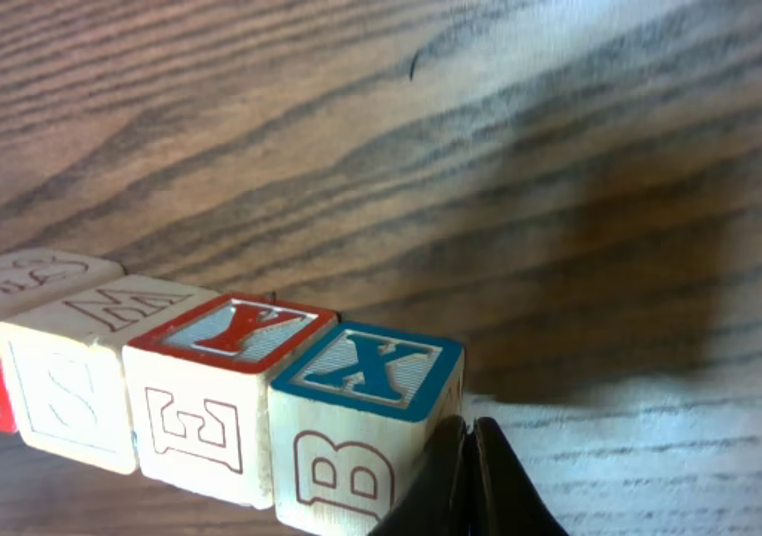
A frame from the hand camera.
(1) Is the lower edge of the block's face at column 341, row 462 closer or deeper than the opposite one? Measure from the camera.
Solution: Deeper.
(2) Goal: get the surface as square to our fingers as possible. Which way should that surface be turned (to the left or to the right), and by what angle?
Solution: Turn it 12 degrees right.
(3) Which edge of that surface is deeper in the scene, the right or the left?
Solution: Left.
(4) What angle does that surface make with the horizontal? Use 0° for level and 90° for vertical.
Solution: 4 degrees.
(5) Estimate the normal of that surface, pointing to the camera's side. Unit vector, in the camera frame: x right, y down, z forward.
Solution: (-0.38, 0.24, -0.89)
